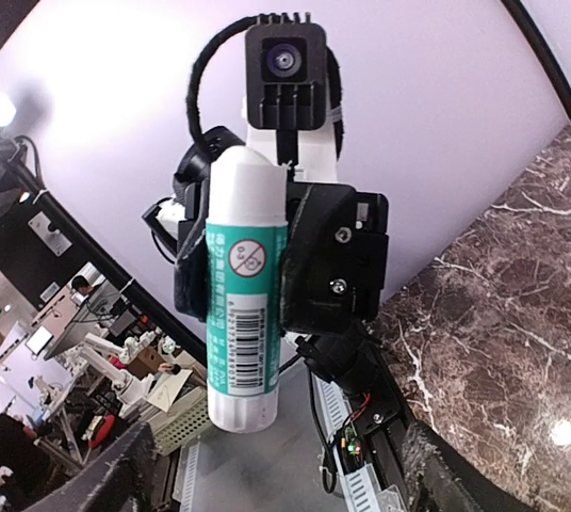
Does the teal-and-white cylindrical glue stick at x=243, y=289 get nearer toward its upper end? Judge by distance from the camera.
Yes
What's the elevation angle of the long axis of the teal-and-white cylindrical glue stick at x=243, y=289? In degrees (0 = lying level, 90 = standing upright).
45°
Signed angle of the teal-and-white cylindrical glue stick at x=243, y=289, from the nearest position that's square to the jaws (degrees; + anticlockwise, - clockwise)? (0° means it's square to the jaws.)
-4
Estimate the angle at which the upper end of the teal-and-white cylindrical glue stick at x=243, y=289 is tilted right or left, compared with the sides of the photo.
2° right
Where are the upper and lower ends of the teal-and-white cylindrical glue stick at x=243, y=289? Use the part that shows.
x=249, y=146 and x=240, y=432
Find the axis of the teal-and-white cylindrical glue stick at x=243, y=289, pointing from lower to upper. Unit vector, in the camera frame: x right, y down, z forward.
[0.06, -0.98, -0.19]
